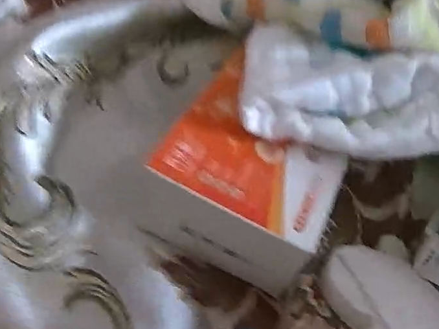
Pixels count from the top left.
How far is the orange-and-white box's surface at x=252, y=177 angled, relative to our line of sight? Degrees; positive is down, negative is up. -36
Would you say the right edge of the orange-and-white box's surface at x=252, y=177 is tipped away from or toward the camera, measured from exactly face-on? Away.
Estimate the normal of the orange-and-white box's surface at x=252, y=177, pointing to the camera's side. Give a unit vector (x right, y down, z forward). [0.21, -0.59, -0.78]
